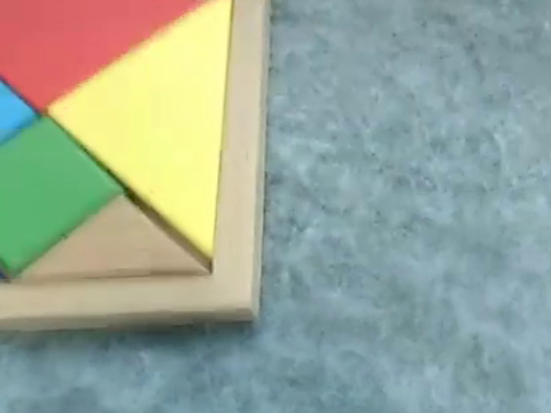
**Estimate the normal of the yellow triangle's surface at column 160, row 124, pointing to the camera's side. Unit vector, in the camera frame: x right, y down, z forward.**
x=-0.13, y=-0.51, z=-0.85

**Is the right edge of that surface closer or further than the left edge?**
Closer

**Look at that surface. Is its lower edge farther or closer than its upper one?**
Closer

